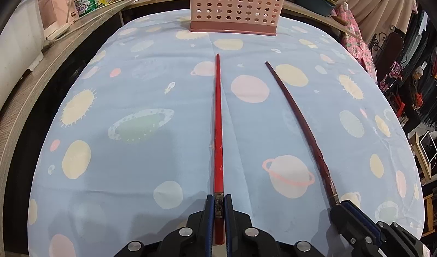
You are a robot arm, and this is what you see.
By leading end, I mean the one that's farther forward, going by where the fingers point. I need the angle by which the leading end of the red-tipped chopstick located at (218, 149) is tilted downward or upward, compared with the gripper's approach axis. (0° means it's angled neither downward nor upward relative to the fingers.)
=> upward by 47 degrees
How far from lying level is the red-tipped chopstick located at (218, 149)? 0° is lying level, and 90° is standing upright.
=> 1 degree
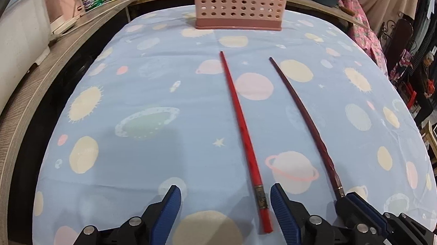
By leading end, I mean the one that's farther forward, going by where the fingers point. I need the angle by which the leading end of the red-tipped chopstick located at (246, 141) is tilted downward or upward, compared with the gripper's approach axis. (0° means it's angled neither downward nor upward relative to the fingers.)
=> upward by 45 degrees
